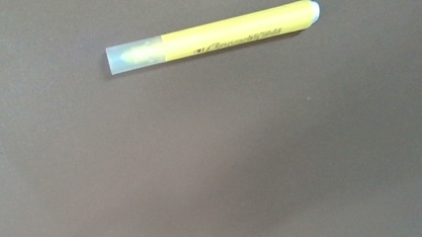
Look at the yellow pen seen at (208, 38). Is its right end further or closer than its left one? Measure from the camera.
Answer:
Further
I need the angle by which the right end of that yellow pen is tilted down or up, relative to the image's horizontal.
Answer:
Up by 13°
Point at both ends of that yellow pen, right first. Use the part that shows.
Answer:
(319, 13) and (108, 61)
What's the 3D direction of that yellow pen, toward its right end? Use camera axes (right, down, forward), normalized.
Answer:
[0.96, -0.19, 0.18]
